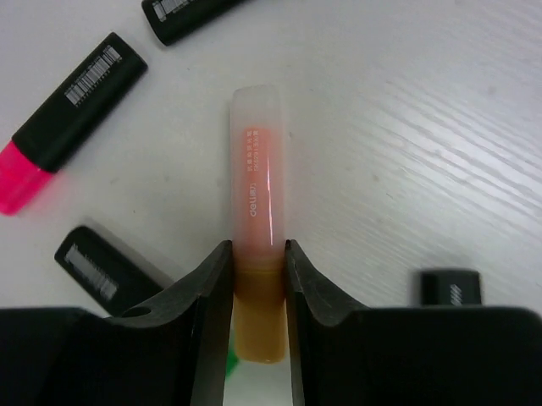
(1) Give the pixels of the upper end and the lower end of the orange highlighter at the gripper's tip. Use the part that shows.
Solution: (257, 85) and (259, 362)
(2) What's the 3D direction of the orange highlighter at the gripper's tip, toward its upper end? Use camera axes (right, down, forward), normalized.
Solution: [-0.01, -0.99, 0.10]
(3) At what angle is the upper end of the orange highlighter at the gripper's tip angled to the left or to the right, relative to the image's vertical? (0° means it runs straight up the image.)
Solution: 0 degrees
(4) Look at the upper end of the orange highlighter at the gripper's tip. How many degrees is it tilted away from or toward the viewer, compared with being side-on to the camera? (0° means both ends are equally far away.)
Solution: Away from the viewer by 3 degrees
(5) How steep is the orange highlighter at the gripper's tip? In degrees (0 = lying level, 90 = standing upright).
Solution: 7 degrees
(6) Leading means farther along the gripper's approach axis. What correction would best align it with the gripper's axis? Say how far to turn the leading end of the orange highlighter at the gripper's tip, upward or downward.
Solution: Turn it downward by 35 degrees
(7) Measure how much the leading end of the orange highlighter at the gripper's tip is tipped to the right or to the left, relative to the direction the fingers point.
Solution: 0 degrees
